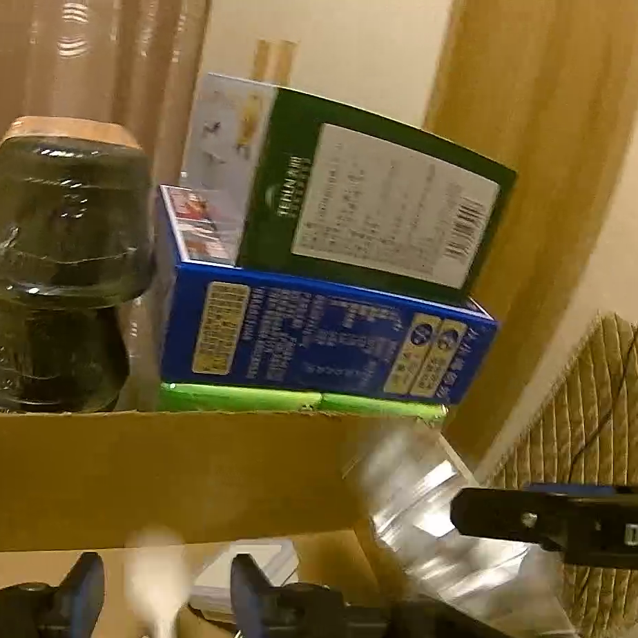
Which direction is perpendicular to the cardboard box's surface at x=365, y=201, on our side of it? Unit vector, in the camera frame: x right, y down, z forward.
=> (0.33, 0.49, -0.81)
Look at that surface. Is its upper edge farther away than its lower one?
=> No
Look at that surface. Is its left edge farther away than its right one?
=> No
